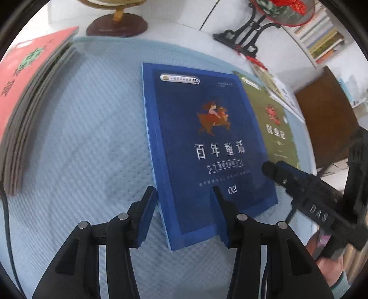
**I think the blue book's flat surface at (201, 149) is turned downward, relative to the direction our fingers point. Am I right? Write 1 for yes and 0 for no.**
0

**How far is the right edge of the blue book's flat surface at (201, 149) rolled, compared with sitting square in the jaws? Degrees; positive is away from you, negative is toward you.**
17

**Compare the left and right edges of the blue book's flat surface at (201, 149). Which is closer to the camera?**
Left.

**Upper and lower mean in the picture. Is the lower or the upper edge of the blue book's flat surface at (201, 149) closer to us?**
Lower.

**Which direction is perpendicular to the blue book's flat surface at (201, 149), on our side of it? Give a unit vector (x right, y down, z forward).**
[0.32, -0.32, -0.89]

